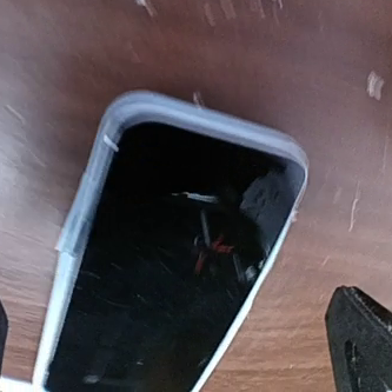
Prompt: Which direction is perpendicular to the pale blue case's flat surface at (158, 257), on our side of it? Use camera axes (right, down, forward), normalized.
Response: x=0.20, y=0.41, z=-0.89

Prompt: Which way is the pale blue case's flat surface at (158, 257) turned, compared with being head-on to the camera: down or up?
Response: down

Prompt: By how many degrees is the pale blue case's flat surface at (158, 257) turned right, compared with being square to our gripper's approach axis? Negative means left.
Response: 7

